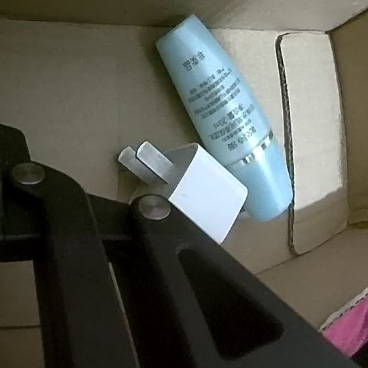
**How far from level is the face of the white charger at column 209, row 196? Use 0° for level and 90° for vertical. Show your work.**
Normal (right, down, forward): x=0.56, y=0.01, z=-0.83
Up: x=0.56, y=0.03, z=-0.83
Result: 1 degree.

